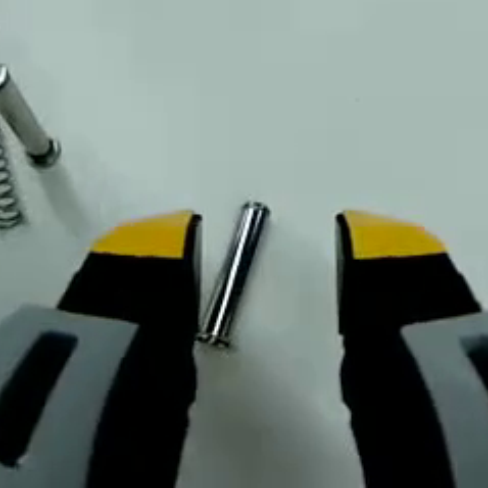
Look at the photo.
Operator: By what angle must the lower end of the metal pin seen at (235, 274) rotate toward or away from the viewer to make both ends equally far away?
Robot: turn it away from the viewer by 13 degrees
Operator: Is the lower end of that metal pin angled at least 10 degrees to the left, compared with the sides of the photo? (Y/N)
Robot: Y
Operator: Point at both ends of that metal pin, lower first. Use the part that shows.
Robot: (210, 345) and (258, 202)
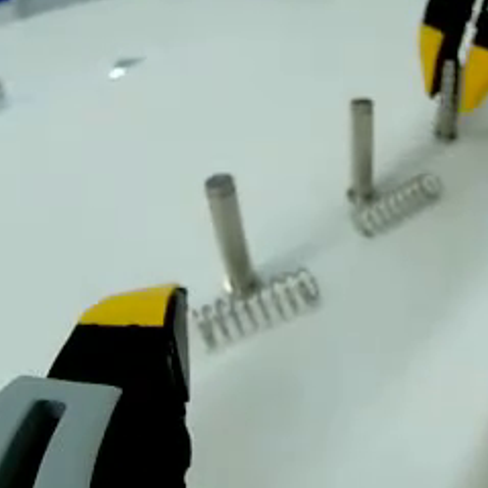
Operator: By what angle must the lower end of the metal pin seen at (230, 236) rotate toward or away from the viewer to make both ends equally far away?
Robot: turn it toward the viewer by 43 degrees
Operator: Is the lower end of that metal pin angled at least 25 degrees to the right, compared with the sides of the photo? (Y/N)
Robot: N
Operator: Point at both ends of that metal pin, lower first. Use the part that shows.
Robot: (245, 297) and (217, 174)
